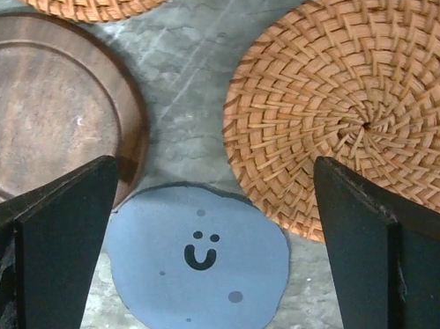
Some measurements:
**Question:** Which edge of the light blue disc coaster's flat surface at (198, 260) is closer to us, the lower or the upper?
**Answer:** the upper edge

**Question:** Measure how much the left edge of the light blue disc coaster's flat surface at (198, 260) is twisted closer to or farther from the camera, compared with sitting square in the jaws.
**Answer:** 1 degree farther from the camera

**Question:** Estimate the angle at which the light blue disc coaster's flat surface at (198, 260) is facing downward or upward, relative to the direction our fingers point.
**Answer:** 32 degrees upward

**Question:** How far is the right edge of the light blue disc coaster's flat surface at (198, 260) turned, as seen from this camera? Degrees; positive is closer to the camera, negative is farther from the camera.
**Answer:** 6

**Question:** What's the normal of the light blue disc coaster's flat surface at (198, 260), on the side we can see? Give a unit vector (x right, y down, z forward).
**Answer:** x=-0.04, y=0.42, z=-0.91

